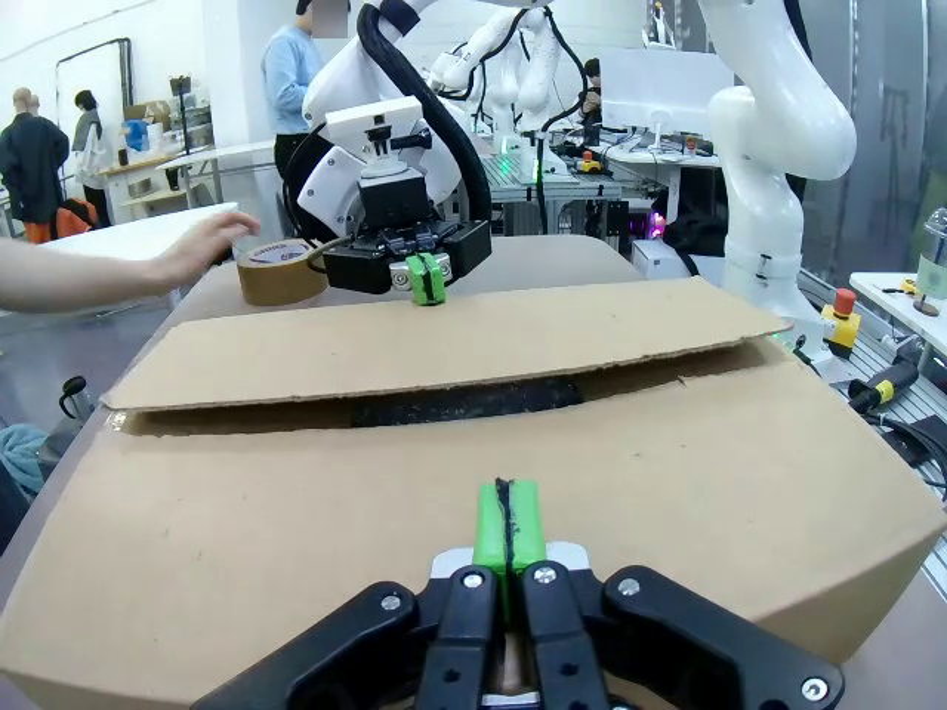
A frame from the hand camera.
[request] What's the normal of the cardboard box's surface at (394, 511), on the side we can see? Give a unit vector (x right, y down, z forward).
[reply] (-0.02, -0.87, -0.50)
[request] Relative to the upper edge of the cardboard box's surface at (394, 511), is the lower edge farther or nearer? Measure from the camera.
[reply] nearer
